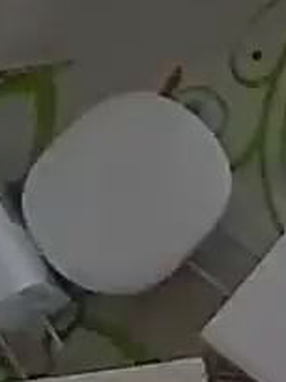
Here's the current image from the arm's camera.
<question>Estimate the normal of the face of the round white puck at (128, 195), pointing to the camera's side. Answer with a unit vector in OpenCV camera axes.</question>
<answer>(-0.13, -0.22, -0.97)</answer>
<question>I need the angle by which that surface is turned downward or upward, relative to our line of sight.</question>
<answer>up by 13°</answer>
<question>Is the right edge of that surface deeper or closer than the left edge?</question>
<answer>closer</answer>
